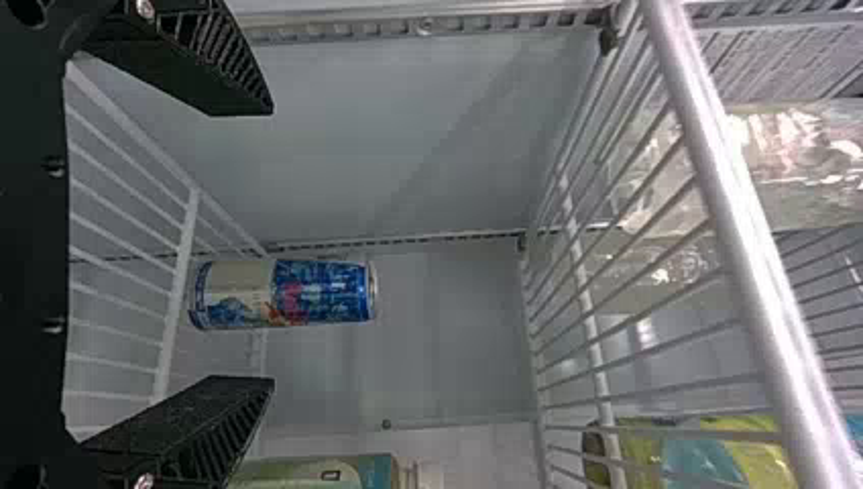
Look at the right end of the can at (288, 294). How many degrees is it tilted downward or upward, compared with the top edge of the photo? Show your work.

Ends: right (375, 290); left (189, 299)
Result: Up by 3 deg.

